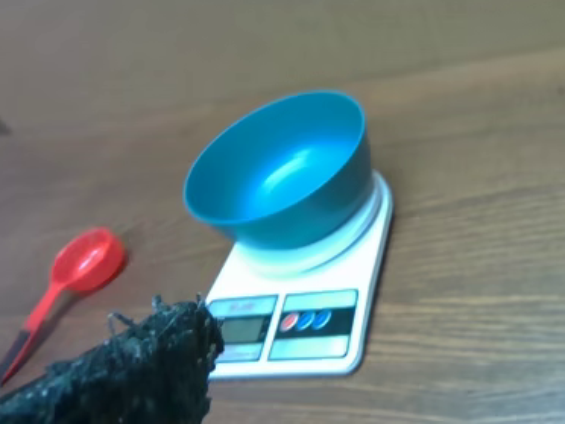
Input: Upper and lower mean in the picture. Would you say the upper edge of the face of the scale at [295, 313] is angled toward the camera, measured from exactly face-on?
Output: no
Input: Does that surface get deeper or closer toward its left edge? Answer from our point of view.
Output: deeper
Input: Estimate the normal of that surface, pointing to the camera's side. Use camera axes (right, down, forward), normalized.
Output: [-0.48, -0.59, -0.65]
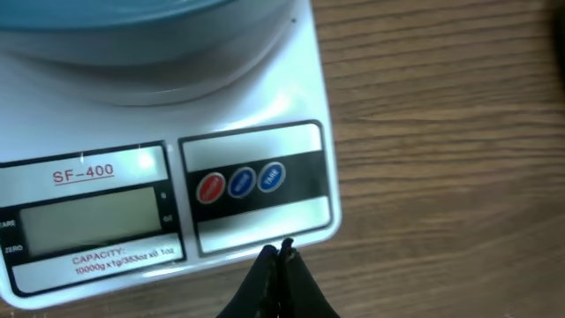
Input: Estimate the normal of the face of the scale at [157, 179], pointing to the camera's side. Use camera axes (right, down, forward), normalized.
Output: [0.24, 0.06, -0.97]
